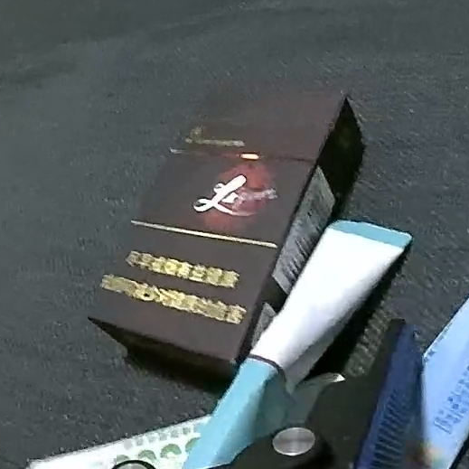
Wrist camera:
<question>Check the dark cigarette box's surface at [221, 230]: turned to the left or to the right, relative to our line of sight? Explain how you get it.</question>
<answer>Normal (right, down, forward): [-0.43, -0.56, -0.71]
Result: Left.</answer>
